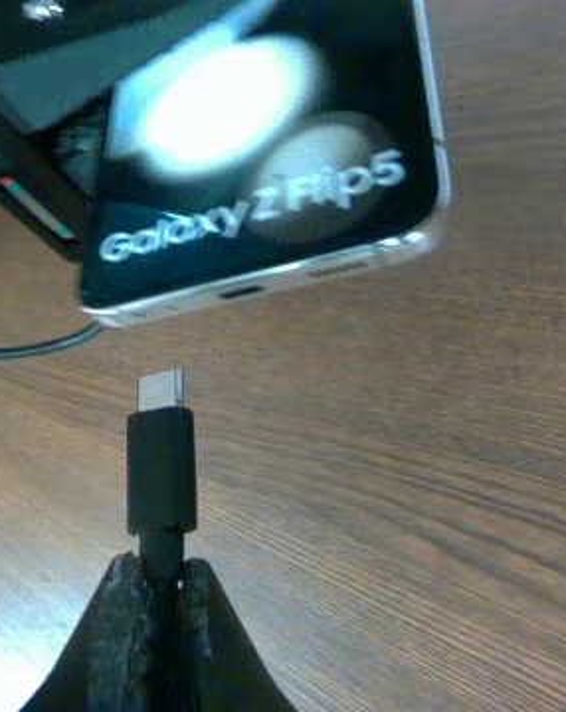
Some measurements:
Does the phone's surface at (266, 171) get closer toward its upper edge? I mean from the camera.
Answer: No.
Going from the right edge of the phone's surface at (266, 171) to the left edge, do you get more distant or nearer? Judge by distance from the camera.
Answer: More distant.
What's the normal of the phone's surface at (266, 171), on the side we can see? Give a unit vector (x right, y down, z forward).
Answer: [-0.33, -0.38, -0.86]
